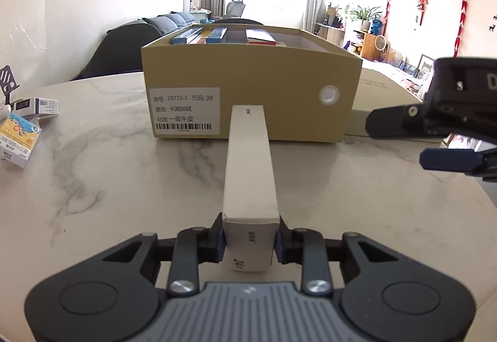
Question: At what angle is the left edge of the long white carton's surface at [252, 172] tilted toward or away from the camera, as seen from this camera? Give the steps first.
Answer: Normal (right, down, forward): x=0.00, y=-0.76, z=-0.65
Result: 1° toward

